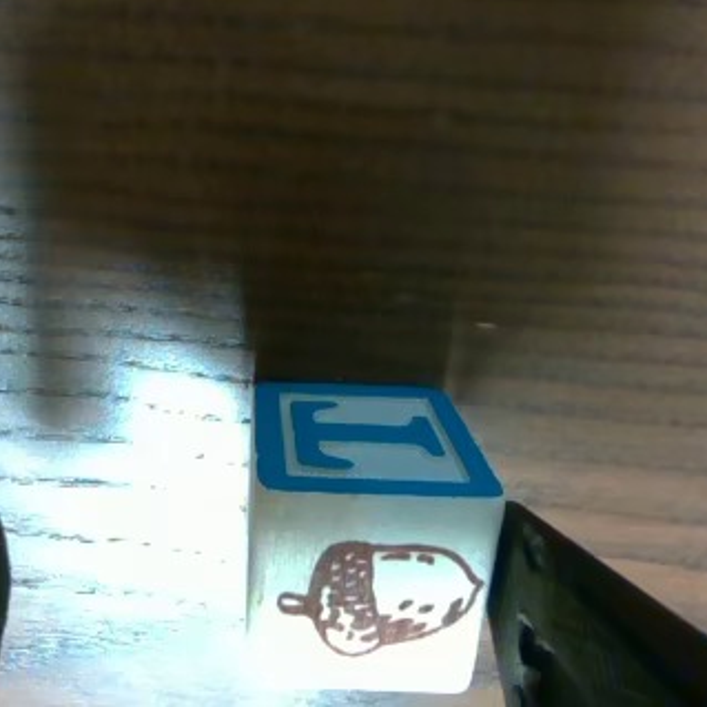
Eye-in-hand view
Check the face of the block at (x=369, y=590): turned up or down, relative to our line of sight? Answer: down
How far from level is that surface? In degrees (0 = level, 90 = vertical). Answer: 3 deg
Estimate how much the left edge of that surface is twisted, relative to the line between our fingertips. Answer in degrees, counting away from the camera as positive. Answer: 1
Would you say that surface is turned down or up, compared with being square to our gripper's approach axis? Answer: up
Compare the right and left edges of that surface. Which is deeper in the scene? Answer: the right edge
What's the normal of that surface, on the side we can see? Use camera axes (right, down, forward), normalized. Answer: (0.14, 0.33, -0.93)
